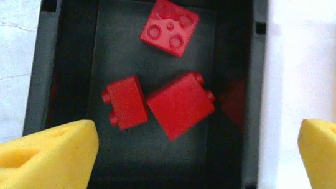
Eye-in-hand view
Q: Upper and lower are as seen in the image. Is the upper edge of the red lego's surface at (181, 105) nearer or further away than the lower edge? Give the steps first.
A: Normal (right, down, forward): (0.10, 0.15, -0.98)
Result: Nearer.
